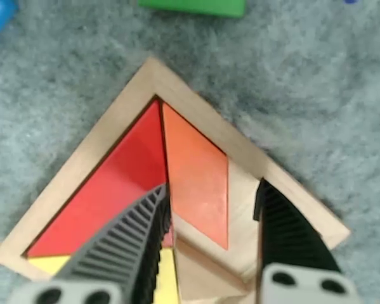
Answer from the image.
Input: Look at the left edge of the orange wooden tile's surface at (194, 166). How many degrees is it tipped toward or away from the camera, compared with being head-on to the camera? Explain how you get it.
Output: Normal (right, down, forward): [0.10, 0.37, -0.92]
Result: toward by 7 degrees
